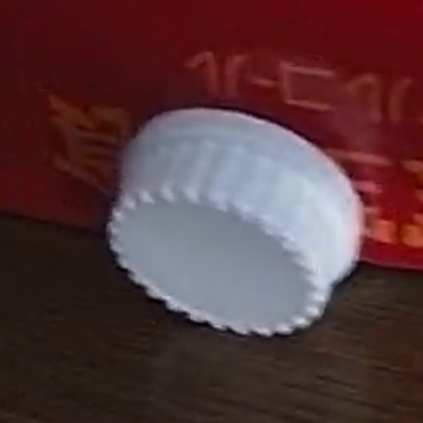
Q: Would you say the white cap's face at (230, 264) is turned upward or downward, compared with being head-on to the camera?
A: down
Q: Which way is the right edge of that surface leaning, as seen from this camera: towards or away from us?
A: towards
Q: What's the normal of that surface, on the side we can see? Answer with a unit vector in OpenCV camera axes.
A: [-0.34, 0.68, -0.65]
